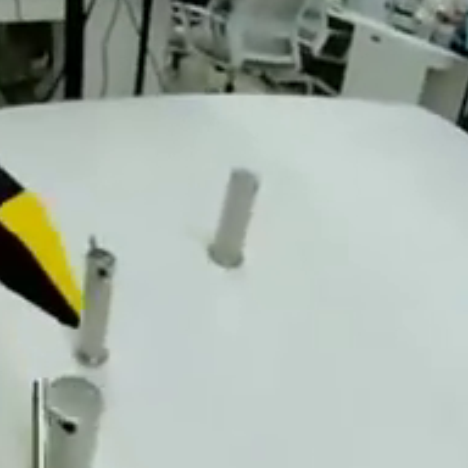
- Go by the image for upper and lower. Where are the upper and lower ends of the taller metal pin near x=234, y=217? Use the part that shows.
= x=247, y=169 and x=221, y=266
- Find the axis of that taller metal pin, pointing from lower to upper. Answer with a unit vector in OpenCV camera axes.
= x=0.25, y=-0.85, z=-0.46
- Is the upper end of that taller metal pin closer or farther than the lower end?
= closer
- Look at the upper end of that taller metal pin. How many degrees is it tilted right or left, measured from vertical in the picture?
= right by 15 degrees
